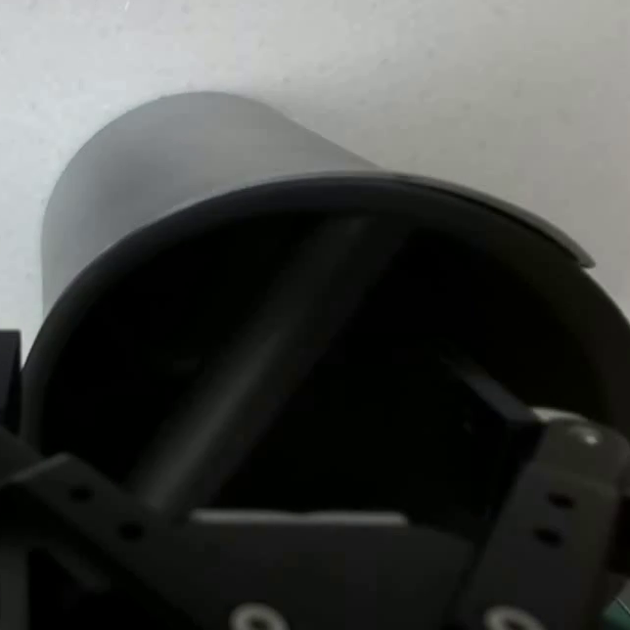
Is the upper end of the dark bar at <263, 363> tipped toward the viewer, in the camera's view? yes
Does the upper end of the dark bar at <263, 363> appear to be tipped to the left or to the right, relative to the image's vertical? to the right
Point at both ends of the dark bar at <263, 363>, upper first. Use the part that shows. <376, 210> and <154, 511>
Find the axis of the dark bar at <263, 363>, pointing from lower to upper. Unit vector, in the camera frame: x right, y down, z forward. (0.58, -0.81, -0.13)
